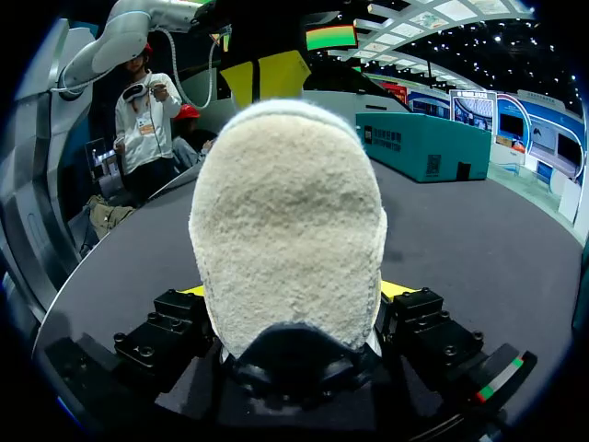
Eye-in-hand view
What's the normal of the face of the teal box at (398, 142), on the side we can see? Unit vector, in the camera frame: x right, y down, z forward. [-0.99, 0.10, -0.05]
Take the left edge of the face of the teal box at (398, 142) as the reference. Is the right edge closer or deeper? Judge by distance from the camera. Closer
